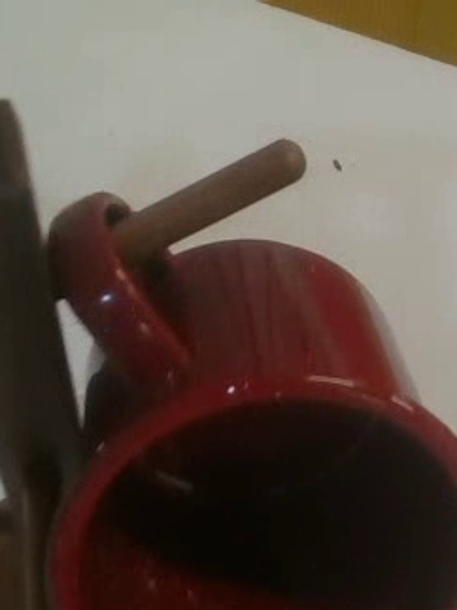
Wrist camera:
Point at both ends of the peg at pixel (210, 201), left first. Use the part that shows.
(118, 250) and (302, 151)
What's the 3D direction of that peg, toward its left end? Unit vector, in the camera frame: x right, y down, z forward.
x=-0.86, y=0.46, z=0.22
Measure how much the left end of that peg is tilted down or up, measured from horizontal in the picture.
Down by 28°
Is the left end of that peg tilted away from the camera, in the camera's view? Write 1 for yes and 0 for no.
1
